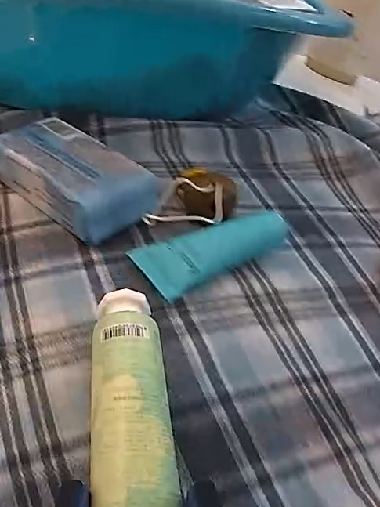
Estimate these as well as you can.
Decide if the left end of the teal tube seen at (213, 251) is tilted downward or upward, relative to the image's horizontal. Down.
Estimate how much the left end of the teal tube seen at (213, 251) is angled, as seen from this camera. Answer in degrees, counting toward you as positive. 34
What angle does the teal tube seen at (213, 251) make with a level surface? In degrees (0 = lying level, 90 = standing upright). 7 degrees.
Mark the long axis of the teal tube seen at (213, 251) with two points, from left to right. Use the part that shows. (140, 283) and (286, 221)
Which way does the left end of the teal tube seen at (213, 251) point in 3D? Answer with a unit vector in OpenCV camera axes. [-0.80, 0.34, -0.50]
